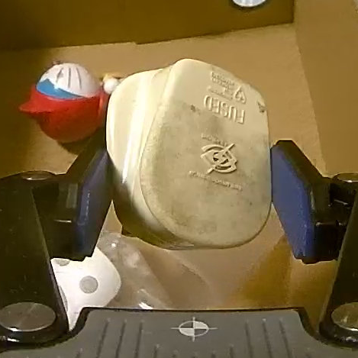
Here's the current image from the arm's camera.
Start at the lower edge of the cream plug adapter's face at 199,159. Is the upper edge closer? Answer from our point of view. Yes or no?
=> No
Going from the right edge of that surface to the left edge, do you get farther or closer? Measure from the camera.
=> Closer
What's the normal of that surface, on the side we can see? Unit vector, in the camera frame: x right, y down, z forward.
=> x=0.55, y=-0.16, z=-0.82
